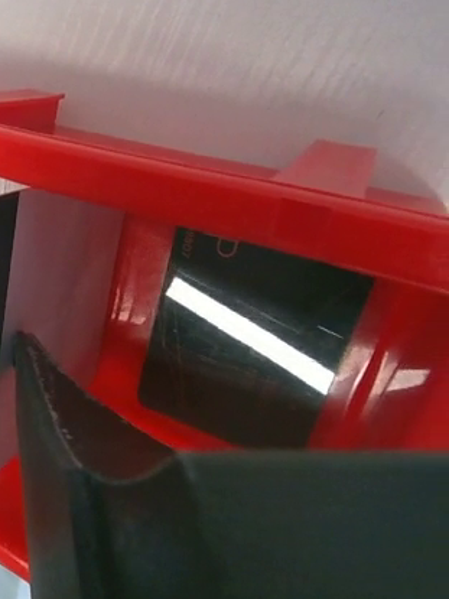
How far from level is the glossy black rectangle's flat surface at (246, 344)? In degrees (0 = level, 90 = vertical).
1 deg

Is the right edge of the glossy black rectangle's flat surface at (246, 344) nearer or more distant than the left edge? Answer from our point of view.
nearer

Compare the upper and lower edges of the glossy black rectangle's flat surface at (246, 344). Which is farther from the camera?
lower

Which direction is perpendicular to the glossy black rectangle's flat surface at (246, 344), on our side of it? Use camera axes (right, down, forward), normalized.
[-0.24, 0.33, -0.91]

